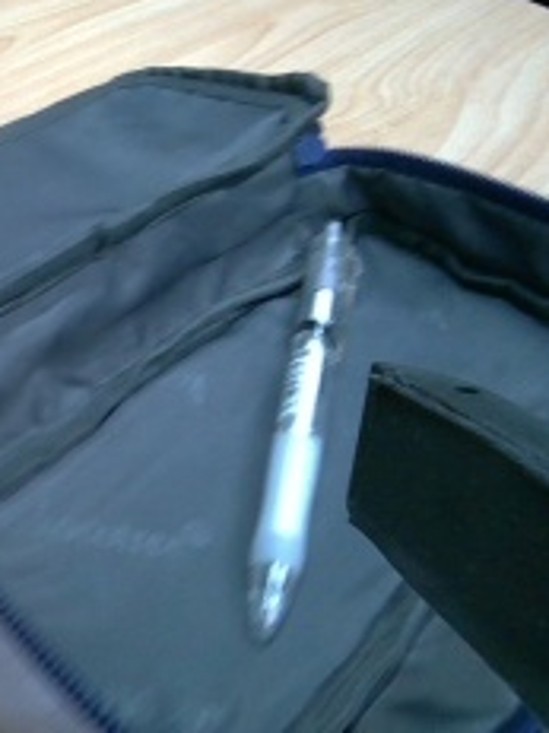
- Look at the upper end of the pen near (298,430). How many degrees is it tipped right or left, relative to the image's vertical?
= Right by 11 degrees
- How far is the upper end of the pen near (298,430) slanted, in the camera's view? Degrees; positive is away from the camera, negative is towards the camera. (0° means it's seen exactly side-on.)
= 40
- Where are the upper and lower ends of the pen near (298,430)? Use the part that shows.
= (336,223) and (257,639)
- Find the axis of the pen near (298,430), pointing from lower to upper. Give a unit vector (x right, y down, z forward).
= x=0.16, y=-0.74, z=0.65
